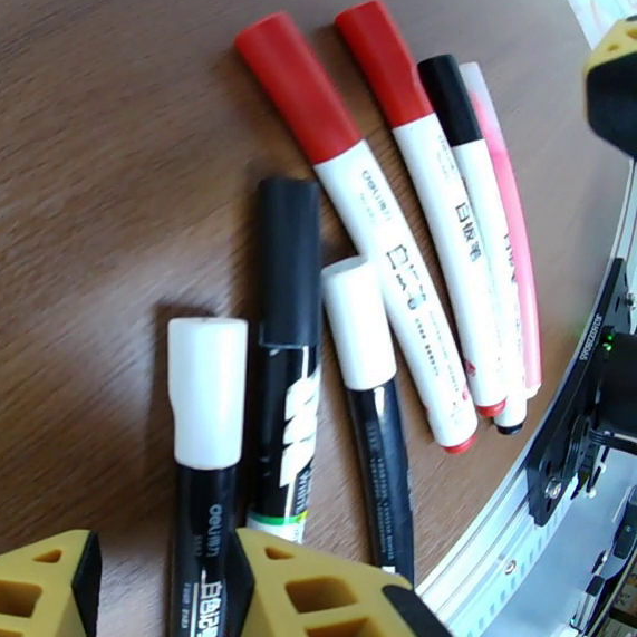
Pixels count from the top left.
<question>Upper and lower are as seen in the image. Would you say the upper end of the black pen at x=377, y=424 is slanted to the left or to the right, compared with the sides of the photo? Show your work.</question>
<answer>Ends: upper x=344, y=259; lower x=392, y=587
Result: left</answer>
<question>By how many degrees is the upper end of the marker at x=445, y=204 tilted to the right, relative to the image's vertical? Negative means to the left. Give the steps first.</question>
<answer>Ends: upper x=355, y=6; lower x=491, y=416
Result: -18</answer>
